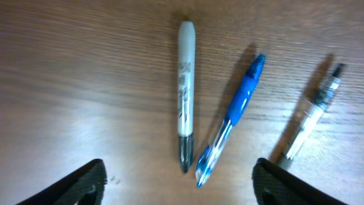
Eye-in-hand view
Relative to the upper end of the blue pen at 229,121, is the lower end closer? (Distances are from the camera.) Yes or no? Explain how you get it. Ends: lower 195,185; upper 264,55
Axis, upper to lower (right, down, forward): x=-0.25, y=0.80, z=0.55
Result: no
